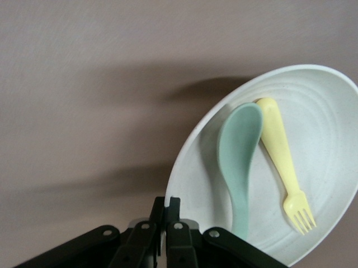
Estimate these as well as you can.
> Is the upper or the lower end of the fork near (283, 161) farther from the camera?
lower
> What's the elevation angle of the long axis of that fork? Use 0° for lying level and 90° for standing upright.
0 degrees
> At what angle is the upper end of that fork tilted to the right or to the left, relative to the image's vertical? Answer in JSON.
{"direction": "left", "degrees": 17}
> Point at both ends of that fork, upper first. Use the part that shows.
(263, 97) and (305, 234)
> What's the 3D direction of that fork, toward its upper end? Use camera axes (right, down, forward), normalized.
x=-0.41, y=-0.84, z=-0.34
